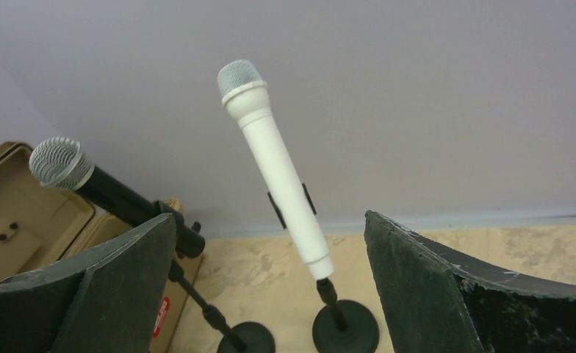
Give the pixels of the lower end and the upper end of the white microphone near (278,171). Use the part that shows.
(324,278) and (232,62)

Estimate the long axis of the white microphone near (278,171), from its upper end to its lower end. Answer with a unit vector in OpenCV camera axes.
[0.39, 0.92, 0.08]

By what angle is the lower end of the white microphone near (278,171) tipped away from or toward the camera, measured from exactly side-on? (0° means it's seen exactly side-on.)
3° away.

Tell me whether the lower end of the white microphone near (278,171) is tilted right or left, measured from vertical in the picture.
Right.

